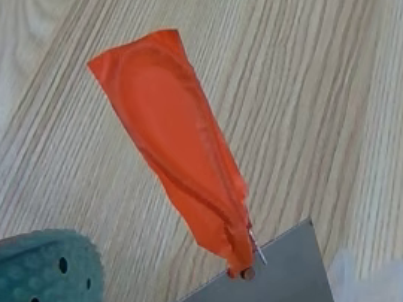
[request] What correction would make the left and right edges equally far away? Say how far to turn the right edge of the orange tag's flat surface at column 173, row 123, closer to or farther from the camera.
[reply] turn it closer to the camera by 21 degrees
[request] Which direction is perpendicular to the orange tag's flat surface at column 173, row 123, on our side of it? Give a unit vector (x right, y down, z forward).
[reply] [0.40, 0.03, -0.91]
